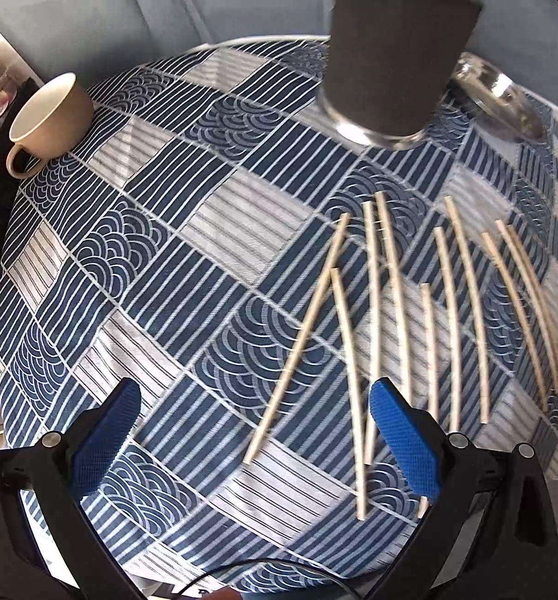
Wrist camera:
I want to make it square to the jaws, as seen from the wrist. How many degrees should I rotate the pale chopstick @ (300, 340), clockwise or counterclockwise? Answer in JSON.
{"turn": "counterclockwise", "degrees": 24}

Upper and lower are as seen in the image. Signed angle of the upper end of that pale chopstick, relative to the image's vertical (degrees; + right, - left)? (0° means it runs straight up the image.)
22

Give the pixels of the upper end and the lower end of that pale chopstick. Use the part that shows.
(346, 213) and (246, 463)

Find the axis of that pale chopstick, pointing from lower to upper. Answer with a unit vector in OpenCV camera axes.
[0.37, -0.92, 0.14]

